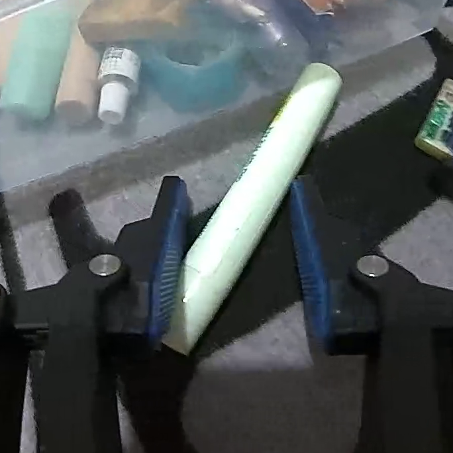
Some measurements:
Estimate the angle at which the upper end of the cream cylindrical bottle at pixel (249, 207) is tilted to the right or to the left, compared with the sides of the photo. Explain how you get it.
Ends: upper (327, 65); lower (166, 344)
Result: 30 degrees right.
